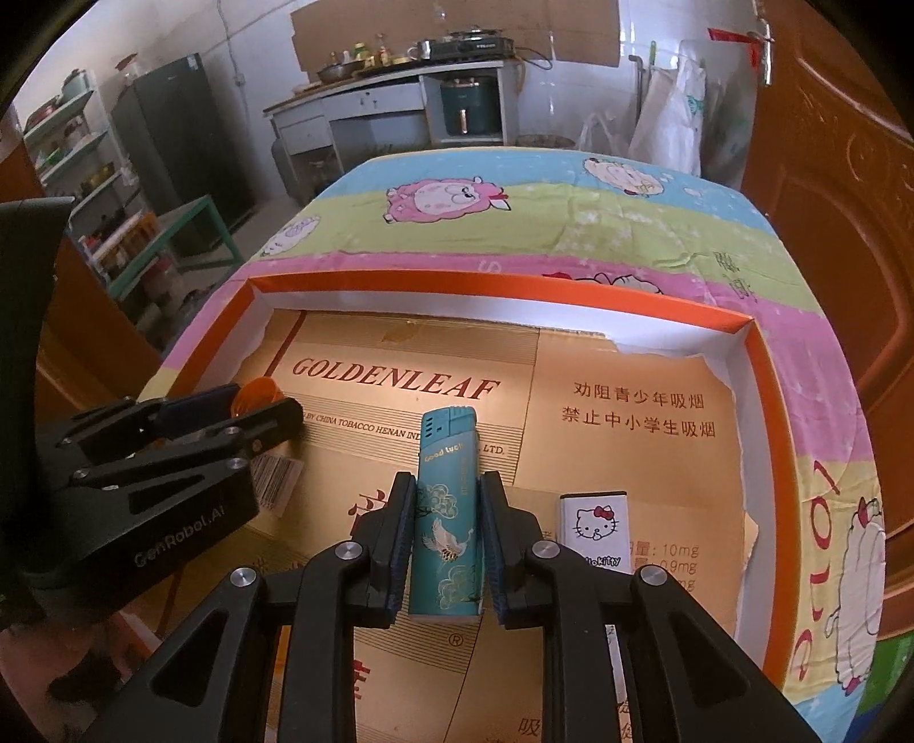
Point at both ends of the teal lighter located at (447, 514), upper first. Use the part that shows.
(447, 406) and (448, 620)
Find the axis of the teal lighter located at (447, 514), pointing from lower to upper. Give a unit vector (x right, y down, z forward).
x=-0.02, y=-0.73, z=0.68
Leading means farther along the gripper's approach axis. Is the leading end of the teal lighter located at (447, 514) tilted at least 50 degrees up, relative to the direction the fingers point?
no
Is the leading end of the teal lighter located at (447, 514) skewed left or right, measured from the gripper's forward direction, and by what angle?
1 degree left
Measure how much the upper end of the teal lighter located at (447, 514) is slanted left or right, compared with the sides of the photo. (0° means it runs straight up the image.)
0 degrees
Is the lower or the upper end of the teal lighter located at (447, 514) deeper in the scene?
the upper end
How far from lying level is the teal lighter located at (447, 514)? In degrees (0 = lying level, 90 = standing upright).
4 degrees
